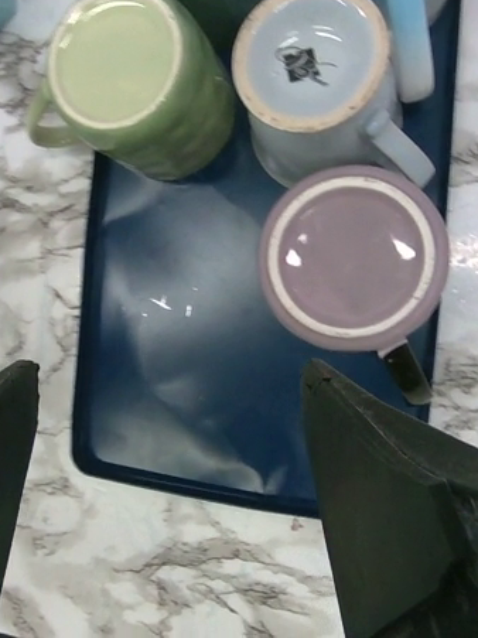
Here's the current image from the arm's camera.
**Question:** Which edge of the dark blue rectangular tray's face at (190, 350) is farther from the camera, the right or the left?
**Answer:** left

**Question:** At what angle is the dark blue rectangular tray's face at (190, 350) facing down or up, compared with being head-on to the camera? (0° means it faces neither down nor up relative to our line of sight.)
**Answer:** 4° down

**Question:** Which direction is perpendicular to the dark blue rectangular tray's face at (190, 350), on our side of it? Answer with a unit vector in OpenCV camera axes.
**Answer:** x=-0.20, y=0.01, z=-0.98

